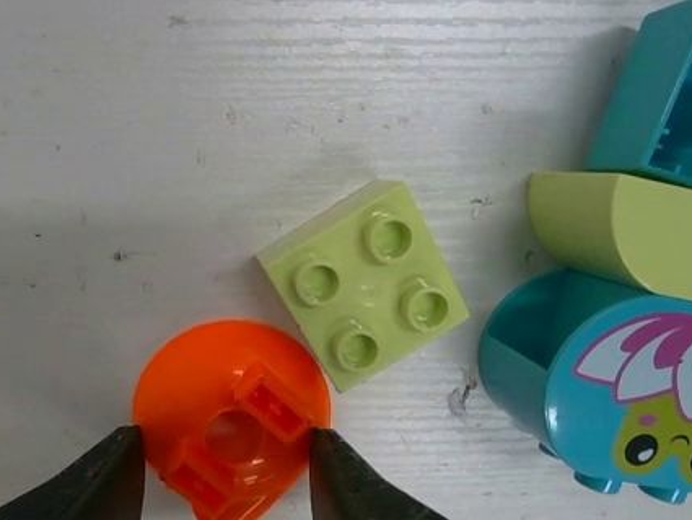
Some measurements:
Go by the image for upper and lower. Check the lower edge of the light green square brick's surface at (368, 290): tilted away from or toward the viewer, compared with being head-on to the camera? Away.
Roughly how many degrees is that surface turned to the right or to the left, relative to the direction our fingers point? 3° right.
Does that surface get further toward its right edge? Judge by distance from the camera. Yes.
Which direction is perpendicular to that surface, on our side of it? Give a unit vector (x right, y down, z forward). [0.19, 0.12, -0.97]
